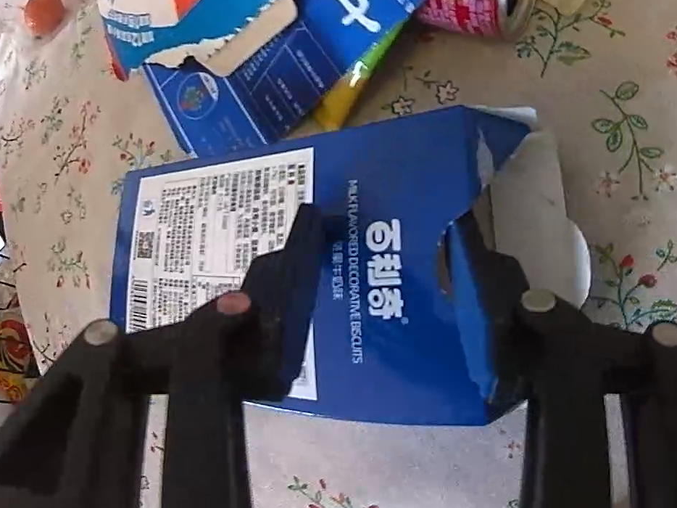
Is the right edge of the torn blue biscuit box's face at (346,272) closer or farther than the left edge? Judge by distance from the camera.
Closer.
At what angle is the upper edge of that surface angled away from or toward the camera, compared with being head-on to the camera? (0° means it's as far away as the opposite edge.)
2 degrees away from the camera.
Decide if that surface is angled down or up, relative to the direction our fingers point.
Up.
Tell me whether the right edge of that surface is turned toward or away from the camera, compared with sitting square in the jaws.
Toward the camera.
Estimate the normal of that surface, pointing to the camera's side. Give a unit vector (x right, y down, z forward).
(-0.50, -0.08, -0.86)
